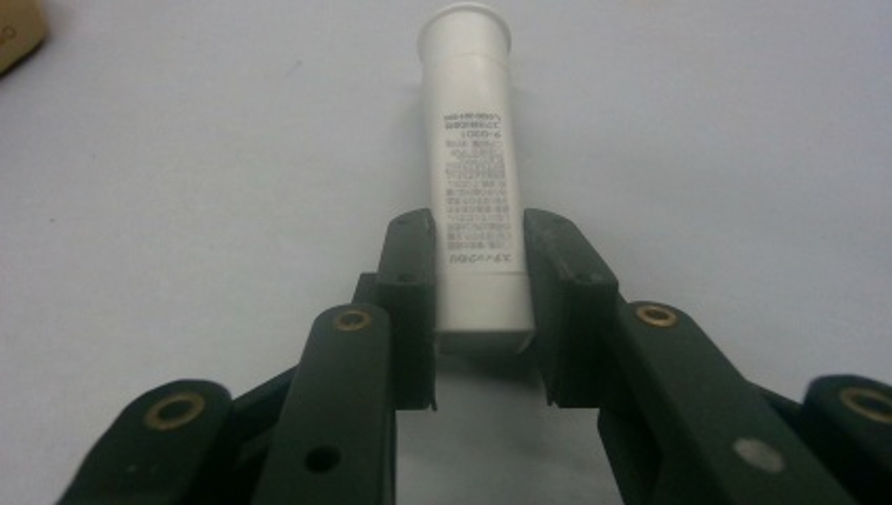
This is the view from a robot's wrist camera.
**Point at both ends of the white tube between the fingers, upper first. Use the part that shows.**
(460, 3) and (491, 348)

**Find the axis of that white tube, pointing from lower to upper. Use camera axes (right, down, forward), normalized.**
(-0.05, -0.92, 0.40)

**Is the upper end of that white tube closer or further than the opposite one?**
Further

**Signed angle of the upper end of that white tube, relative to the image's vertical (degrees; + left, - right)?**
5

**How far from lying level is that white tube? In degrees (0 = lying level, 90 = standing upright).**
5°

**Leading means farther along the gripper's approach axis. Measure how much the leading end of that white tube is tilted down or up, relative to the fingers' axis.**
Up by 49°

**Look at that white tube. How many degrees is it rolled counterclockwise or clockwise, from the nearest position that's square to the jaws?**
Counterclockwise by 4°

